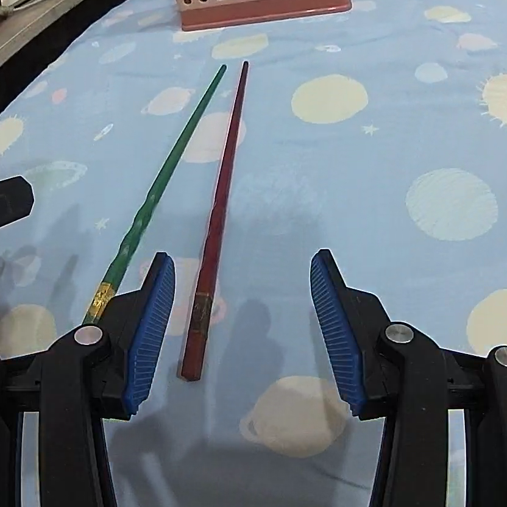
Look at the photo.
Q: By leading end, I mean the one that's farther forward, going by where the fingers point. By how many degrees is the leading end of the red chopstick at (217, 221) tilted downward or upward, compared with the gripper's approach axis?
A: up by 31 deg
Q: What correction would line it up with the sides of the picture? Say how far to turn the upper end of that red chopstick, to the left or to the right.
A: turn it left by 10 deg
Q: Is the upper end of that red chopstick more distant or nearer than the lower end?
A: more distant
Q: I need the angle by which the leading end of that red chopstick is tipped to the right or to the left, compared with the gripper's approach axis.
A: right by 7 deg
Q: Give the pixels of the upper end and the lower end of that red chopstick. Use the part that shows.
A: (246, 61) and (190, 381)
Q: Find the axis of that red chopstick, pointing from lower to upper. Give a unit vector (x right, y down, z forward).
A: (0.08, -0.85, 0.53)
